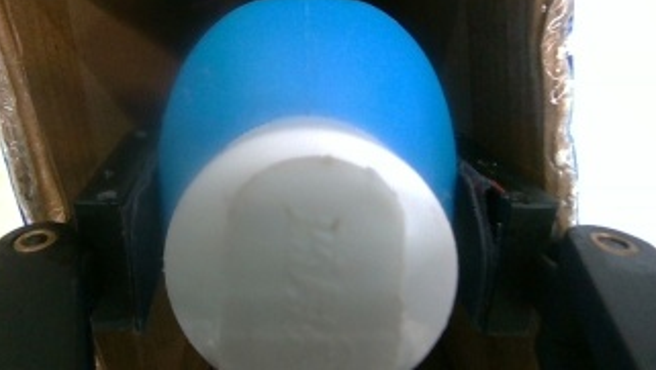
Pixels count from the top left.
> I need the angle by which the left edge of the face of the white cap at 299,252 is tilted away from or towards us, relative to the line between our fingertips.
Away by 5°
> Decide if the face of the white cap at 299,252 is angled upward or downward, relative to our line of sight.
Down
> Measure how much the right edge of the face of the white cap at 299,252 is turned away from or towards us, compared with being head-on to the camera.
Away by 1°
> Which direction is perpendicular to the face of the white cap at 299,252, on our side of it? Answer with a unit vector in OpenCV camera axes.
[0.08, 0.23, -0.97]
